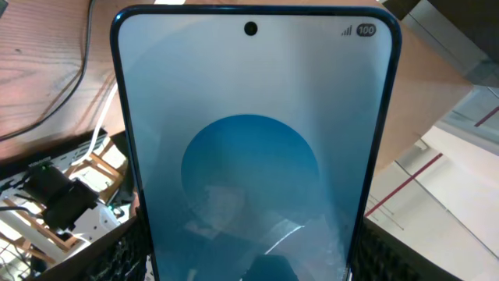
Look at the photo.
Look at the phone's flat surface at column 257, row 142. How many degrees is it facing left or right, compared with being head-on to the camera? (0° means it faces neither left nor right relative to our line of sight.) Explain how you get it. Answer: Normal (right, down, forward): x=-0.06, y=0.37, z=-0.93
Result: 2° left
